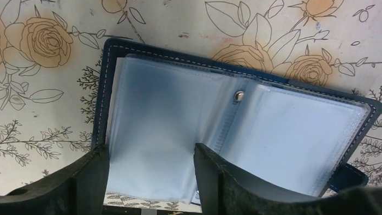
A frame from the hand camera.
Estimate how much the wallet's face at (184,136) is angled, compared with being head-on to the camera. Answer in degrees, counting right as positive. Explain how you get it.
Normal (right, down, forward): [0.12, 0.40, -0.91]
Result: 6

